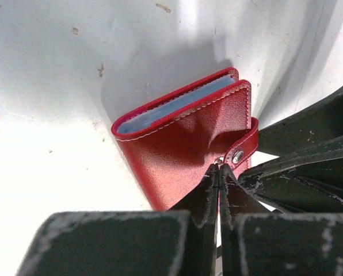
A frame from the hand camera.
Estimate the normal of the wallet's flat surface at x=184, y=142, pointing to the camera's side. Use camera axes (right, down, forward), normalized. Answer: (0.46, 0.46, -0.76)
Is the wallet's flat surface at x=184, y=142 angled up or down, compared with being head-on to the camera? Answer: Down
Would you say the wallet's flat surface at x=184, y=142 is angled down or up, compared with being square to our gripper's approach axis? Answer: Up
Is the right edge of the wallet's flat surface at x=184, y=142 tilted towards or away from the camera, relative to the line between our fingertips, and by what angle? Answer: Away from the camera by 37°
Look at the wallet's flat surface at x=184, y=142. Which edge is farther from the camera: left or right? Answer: The right edge
